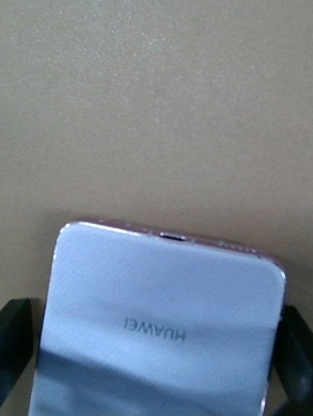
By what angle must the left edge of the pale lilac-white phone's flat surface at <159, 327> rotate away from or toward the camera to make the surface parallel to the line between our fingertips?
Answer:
turn it 4° toward the camera
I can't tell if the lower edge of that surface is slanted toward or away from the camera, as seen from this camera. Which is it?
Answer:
away from the camera
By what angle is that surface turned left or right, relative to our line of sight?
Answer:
7° left
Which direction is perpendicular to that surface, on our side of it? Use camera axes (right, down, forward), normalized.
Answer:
(-0.13, 0.10, -0.99)
